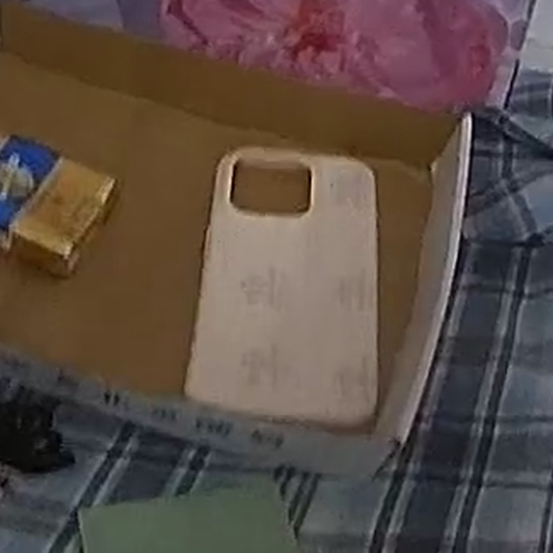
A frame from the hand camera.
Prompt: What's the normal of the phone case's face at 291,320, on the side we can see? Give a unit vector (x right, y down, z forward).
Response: [0.15, -0.57, -0.81]

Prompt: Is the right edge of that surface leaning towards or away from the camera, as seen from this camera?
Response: away from the camera

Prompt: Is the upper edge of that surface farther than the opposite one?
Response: yep

